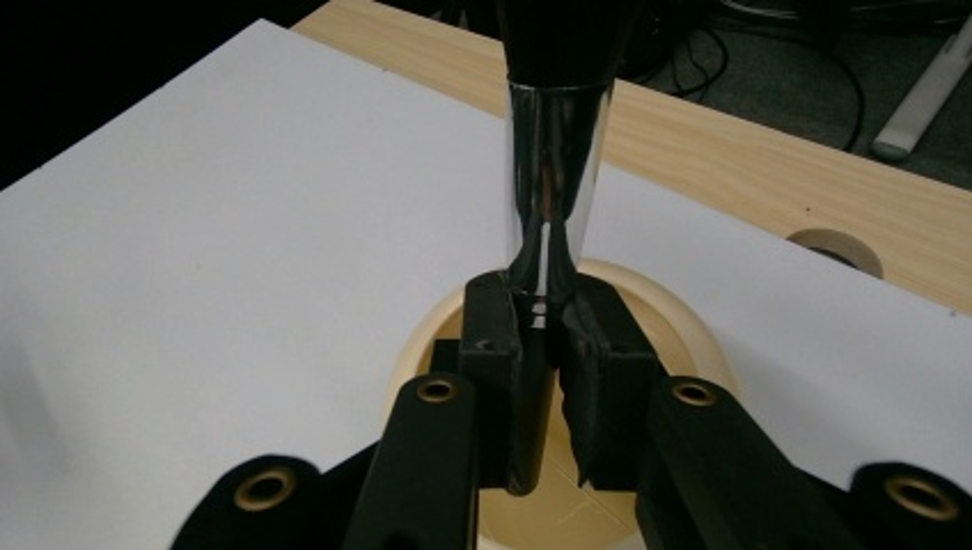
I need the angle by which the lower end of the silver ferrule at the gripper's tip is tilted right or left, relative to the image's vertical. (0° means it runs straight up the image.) 6° left
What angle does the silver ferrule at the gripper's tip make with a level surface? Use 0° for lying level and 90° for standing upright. 68°
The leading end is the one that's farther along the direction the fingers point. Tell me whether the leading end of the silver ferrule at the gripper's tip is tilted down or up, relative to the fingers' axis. down
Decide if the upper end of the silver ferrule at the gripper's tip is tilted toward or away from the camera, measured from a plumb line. away
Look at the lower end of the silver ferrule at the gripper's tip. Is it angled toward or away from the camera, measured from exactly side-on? away
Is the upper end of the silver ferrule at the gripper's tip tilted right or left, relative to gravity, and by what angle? 14° right
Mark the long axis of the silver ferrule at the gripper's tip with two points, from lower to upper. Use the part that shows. (536,326) and (561,80)
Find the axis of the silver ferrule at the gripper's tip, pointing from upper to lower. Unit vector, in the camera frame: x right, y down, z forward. [-0.01, 0.79, 0.62]
